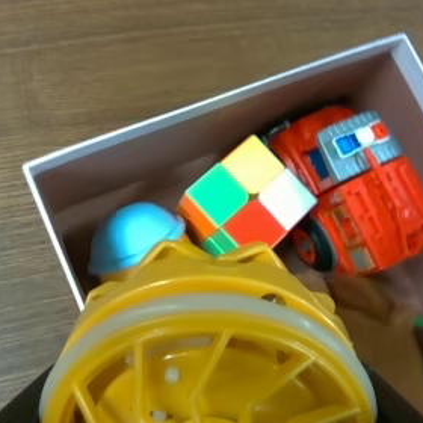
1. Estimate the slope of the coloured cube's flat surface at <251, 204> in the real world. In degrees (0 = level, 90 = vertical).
2 deg.
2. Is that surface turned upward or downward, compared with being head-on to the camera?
Up.
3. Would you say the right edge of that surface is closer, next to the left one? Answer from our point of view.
No.
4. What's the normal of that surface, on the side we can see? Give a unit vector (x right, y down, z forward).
(0.19, -0.18, -0.96)
